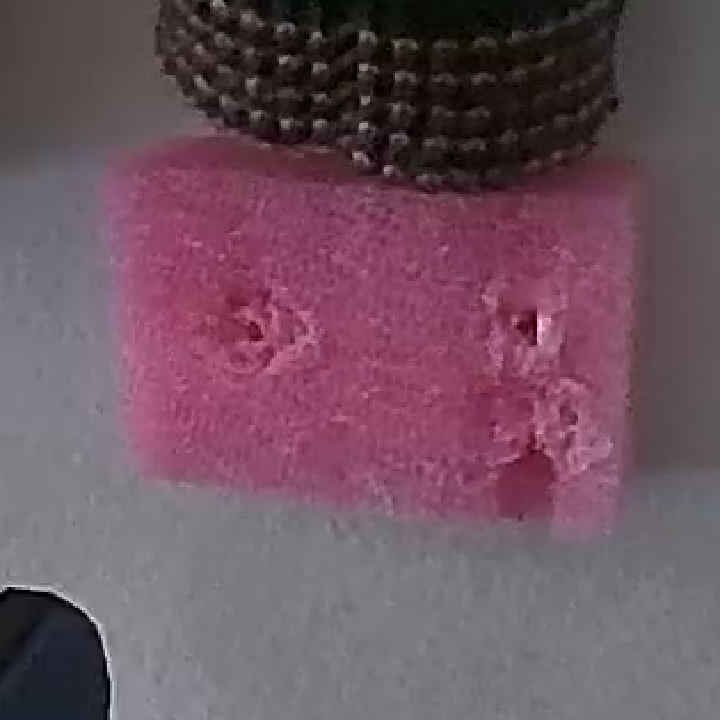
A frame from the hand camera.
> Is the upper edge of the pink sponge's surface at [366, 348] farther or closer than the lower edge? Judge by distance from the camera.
closer
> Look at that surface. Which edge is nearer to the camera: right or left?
right
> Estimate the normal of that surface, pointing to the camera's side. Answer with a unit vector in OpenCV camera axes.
(-0.28, 0.38, -0.88)
